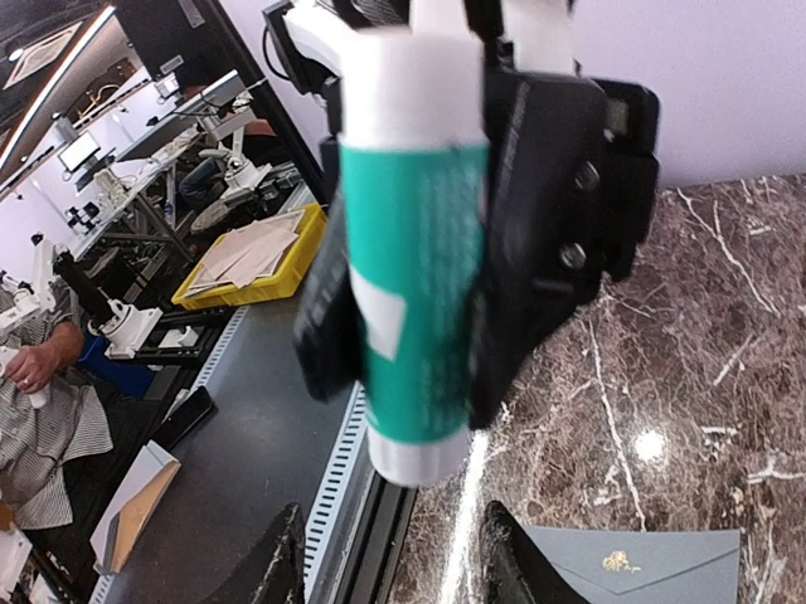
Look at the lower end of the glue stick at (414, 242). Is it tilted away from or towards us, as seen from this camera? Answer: Away.
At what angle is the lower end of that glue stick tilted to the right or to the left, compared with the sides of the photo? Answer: Right by 2 degrees.
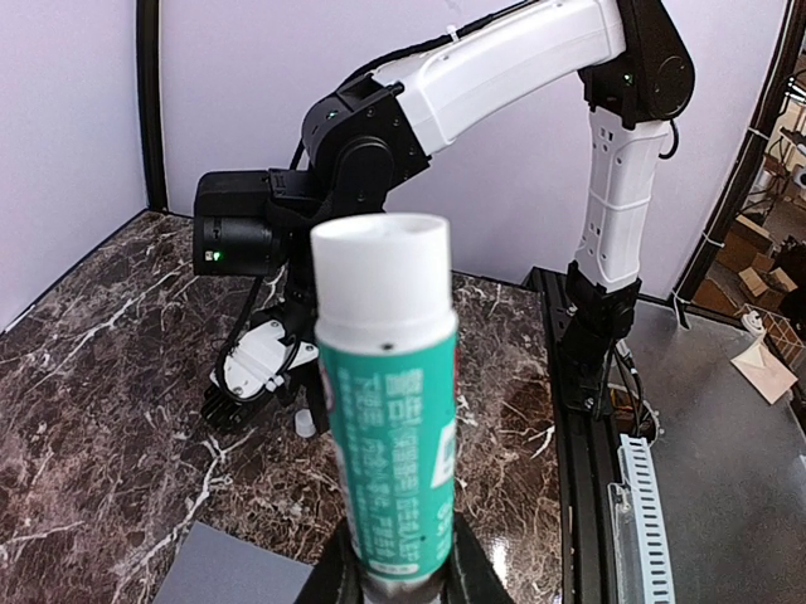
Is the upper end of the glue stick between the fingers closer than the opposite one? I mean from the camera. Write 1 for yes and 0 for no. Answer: 1
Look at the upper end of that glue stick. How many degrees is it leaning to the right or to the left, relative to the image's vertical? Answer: Left by 6 degrees.
